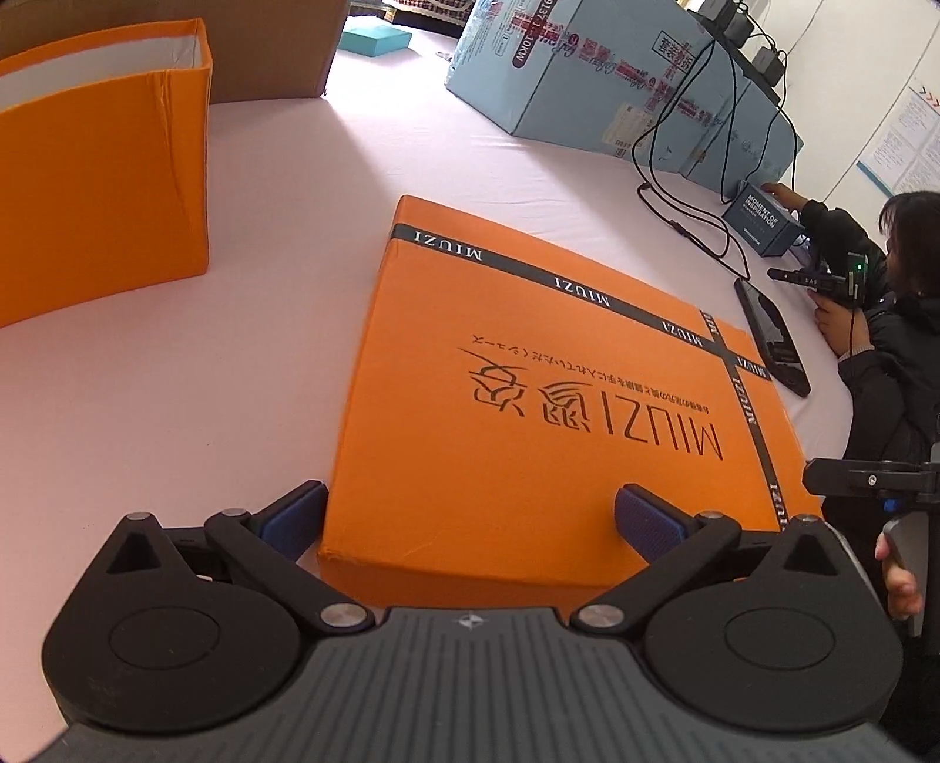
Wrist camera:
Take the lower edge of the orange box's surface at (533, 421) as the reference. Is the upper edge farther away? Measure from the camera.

Yes.

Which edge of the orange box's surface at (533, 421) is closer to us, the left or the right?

The left edge.

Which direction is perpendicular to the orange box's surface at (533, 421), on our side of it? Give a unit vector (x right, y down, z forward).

(0.33, -0.62, -0.71)

